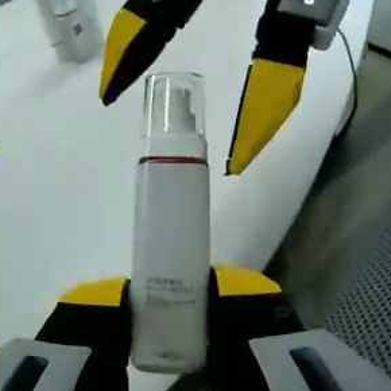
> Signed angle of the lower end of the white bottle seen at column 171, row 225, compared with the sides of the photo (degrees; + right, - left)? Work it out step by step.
Ends: lower column 170, row 373; upper column 172, row 74
Result: 0
